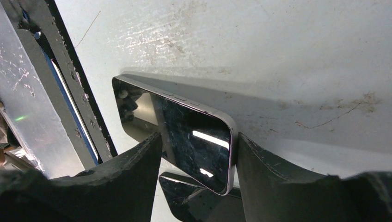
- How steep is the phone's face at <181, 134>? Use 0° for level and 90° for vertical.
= 9 degrees.
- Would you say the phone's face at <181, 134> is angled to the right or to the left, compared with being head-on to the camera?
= Left.
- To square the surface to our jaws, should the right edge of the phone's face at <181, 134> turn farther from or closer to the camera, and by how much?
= Turn it farther from the camera by 40 degrees.
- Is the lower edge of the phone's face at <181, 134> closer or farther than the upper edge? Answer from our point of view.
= Farther.
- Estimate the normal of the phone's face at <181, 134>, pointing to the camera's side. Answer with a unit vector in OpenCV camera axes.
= (-0.65, 0.32, -0.69)
